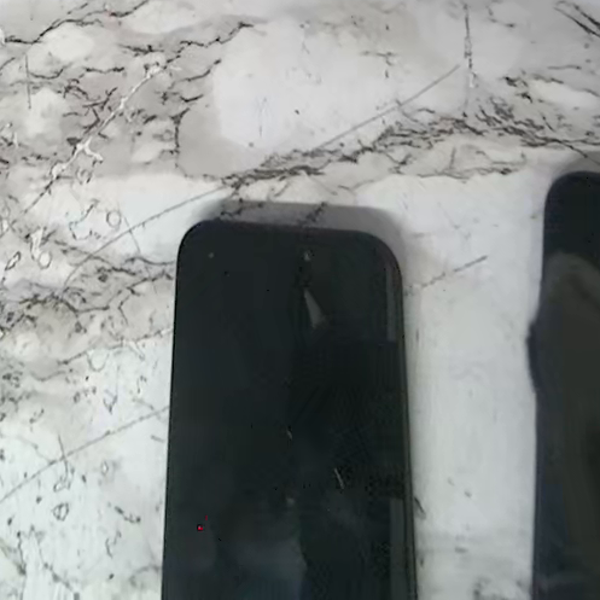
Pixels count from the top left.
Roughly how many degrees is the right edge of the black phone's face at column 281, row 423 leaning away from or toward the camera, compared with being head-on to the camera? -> 11 degrees toward
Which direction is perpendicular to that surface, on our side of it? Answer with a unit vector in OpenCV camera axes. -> x=-0.16, y=0.04, z=-0.99
